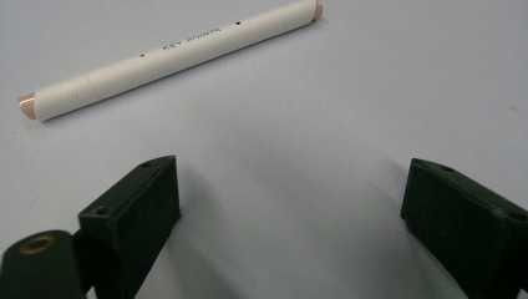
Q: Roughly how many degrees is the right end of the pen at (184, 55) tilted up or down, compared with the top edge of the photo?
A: 19° up
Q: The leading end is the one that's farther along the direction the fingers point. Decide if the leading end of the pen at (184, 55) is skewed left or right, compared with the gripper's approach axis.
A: right
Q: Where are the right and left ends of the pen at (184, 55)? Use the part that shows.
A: (322, 6) and (22, 112)
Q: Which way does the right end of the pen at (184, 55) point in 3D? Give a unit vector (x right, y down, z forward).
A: [0.88, -0.41, 0.22]
